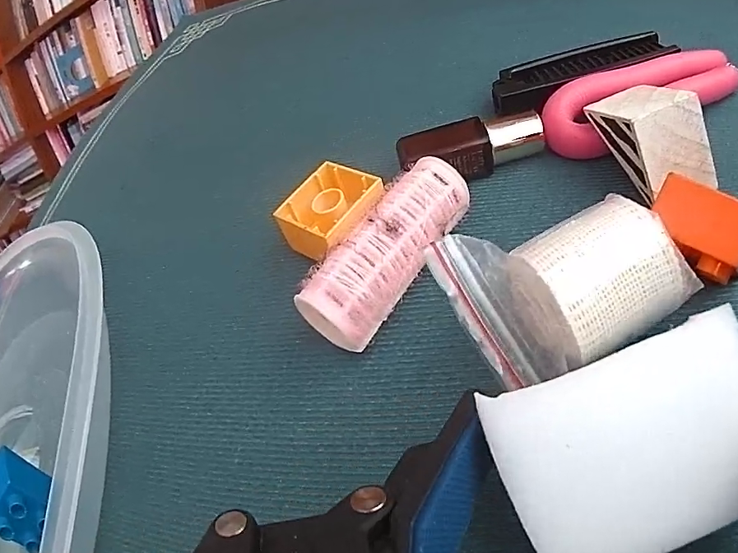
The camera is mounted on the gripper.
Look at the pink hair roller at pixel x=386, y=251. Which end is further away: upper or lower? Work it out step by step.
Ends: upper x=453, y=169; lower x=324, y=337
Axis, lower to upper (right, down, forward): [0.57, -0.73, 0.37]
Result: upper

